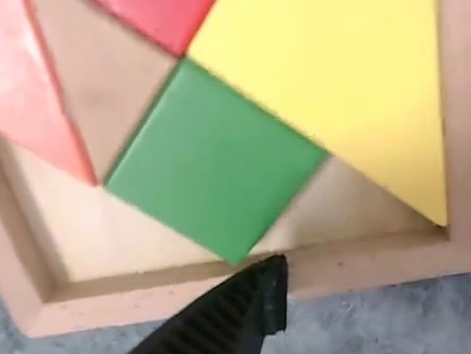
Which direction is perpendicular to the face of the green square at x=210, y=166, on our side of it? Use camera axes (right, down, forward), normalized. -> x=-0.12, y=0.38, z=-0.91
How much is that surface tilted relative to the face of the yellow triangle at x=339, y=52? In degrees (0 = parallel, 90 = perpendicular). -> 2 deg.
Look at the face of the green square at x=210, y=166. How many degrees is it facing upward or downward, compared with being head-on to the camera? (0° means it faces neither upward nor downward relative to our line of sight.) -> 22 deg down.
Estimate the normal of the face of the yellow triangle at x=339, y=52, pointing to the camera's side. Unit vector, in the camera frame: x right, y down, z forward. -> x=-0.12, y=0.35, z=-0.93
